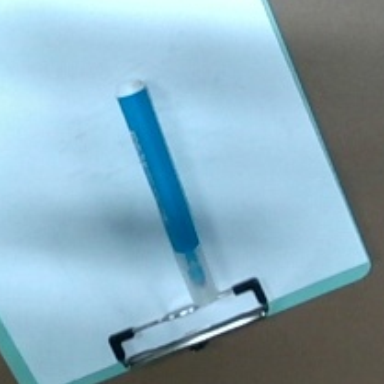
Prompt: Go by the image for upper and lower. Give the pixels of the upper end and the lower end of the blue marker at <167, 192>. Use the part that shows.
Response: <129, 82> and <205, 303>

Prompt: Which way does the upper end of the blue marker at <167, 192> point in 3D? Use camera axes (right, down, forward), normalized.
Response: x=-0.30, y=-0.89, z=-0.34

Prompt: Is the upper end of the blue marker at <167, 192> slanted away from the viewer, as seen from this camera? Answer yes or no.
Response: no

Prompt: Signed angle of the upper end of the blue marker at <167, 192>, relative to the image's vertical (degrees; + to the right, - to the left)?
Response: -19

